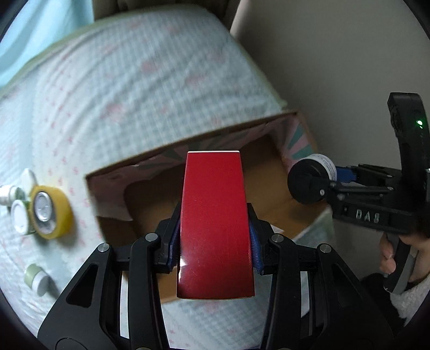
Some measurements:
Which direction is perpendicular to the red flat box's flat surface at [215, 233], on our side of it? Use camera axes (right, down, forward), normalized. [0.03, -0.56, -0.83]
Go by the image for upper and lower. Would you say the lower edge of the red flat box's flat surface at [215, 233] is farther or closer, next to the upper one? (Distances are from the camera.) Closer.
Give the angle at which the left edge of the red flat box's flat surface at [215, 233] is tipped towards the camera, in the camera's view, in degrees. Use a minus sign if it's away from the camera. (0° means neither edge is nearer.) 2
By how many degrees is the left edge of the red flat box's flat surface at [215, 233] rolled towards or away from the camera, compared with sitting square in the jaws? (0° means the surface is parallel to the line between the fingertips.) 1 degree towards the camera.
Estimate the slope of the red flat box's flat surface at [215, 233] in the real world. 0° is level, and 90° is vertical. 29 degrees.
